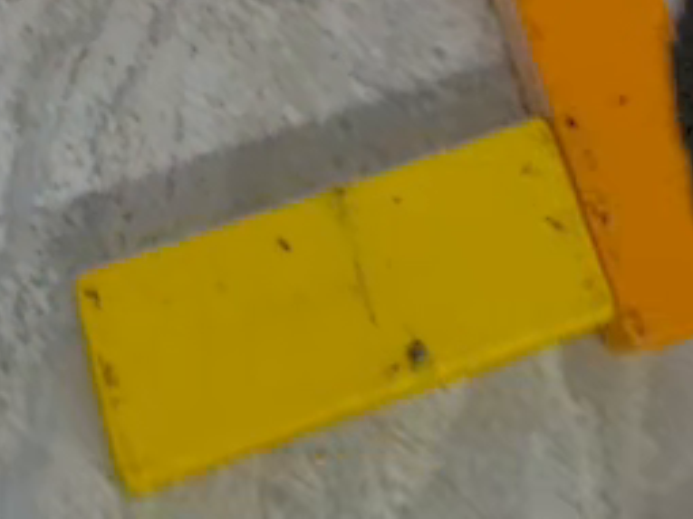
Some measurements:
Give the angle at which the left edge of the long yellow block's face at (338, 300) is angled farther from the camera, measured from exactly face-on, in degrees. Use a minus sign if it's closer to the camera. -10
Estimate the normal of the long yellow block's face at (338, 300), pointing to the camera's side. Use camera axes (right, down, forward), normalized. (0.17, -0.09, -0.98)
